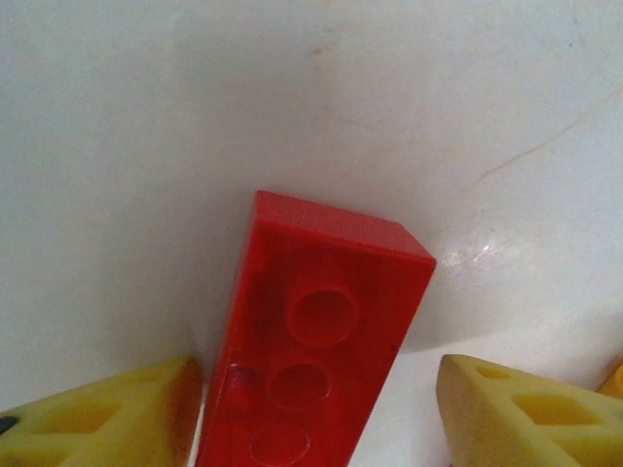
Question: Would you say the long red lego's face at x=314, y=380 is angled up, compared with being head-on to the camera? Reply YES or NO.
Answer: NO

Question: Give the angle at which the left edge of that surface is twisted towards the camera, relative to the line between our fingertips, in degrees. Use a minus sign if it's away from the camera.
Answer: 5

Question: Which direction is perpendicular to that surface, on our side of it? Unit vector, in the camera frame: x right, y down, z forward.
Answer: x=0.09, y=0.37, z=-0.92

